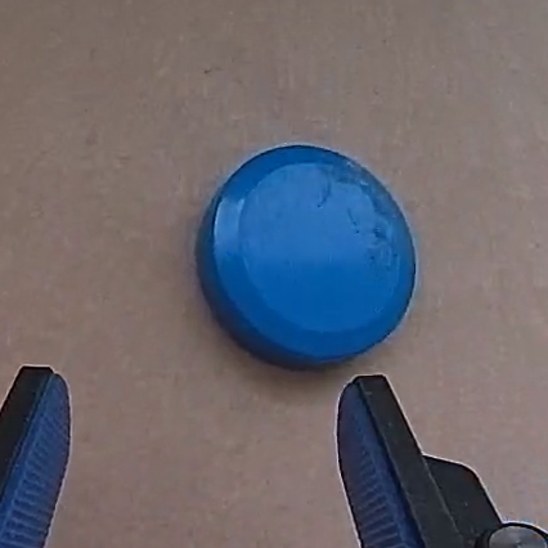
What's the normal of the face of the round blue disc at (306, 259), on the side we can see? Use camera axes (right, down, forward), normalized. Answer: (0.37, -0.28, -0.88)
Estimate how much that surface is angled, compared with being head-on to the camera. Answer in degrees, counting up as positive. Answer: 19
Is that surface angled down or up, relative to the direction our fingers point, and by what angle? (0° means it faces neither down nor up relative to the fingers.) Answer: 39° up
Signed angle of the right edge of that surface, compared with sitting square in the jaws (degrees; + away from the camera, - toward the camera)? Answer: 16
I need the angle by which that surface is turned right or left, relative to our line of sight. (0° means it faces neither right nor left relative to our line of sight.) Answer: 25° right
